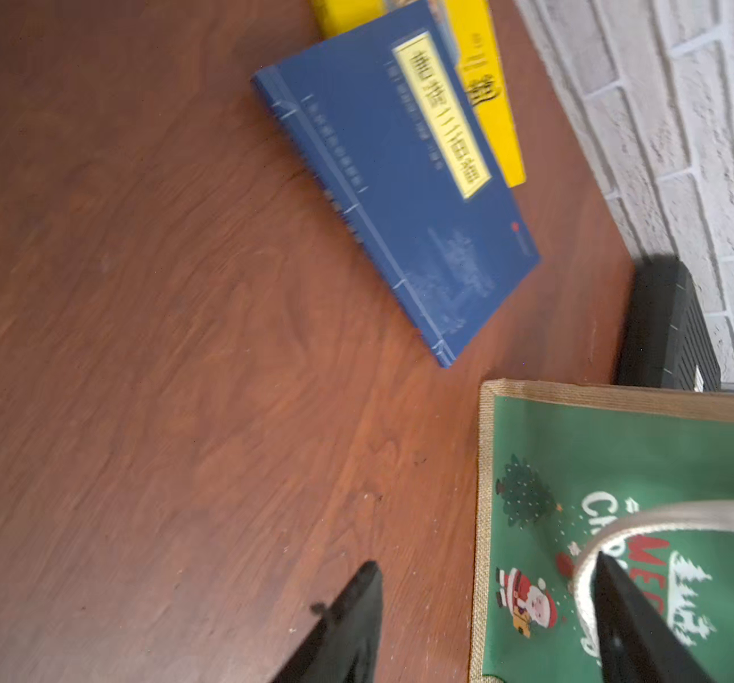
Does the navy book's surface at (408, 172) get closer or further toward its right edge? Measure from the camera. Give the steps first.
Normal (right, down, forward): x=0.50, y=0.05, z=-0.86
Result: Further

